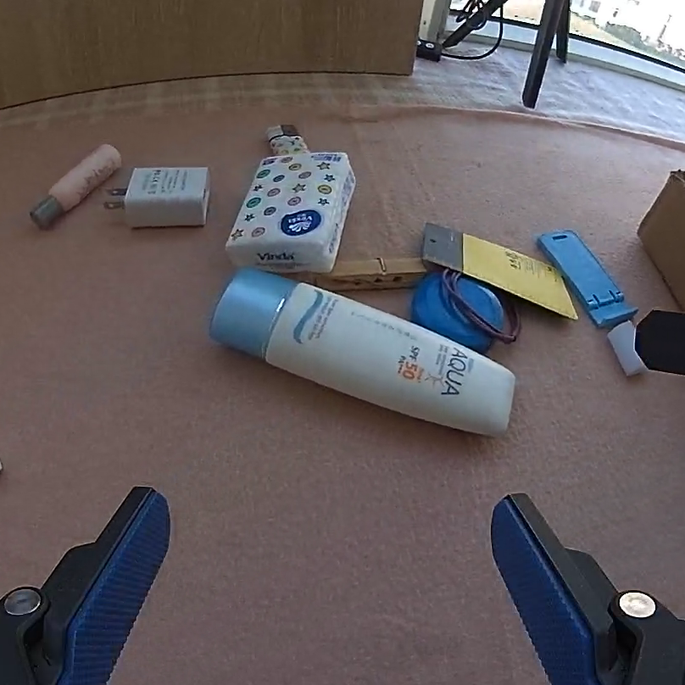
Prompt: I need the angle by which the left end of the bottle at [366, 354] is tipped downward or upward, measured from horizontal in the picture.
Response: 21° up

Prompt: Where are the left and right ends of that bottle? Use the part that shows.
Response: [219, 297] and [513, 411]

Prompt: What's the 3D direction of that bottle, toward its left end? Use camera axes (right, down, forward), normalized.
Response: (-0.93, -0.36, 0.02)

